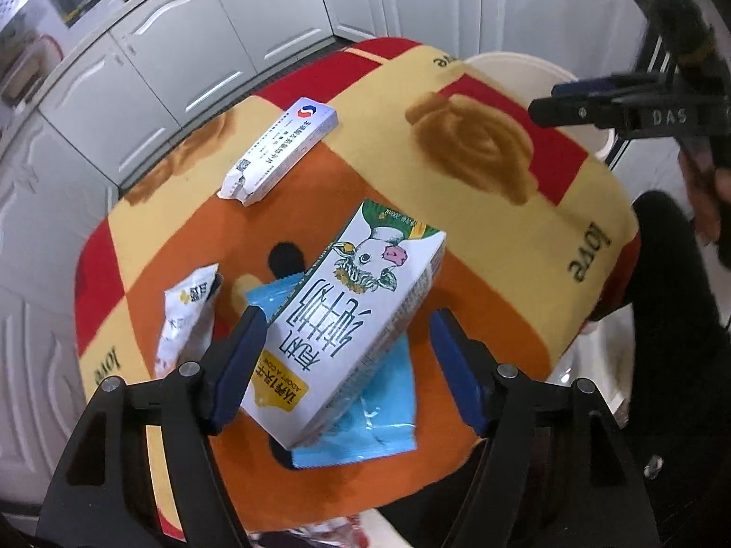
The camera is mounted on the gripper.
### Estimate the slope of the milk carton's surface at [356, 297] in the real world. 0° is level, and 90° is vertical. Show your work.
Normal (right, down, forward): x=-0.08, y=-0.38, z=-0.92
Up: x=-0.16, y=-0.33, z=-0.93
Result: 5°

